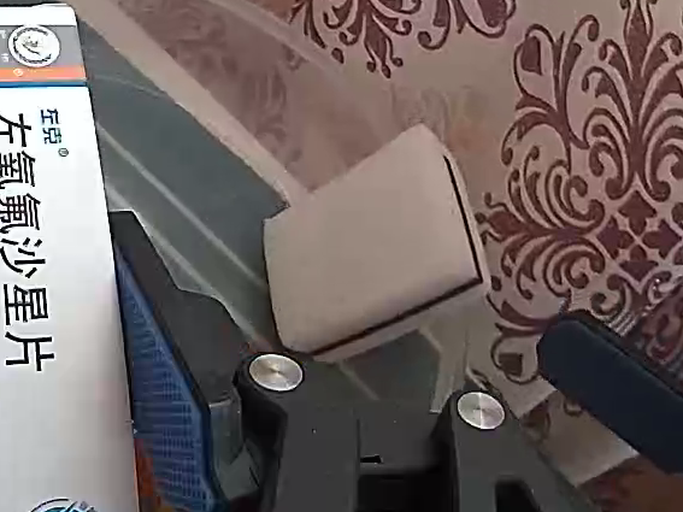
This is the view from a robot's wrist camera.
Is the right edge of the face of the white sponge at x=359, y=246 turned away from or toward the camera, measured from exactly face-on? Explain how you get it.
Normal (right, down, forward): x=-0.50, y=-0.26, z=-0.83
Result: Toward

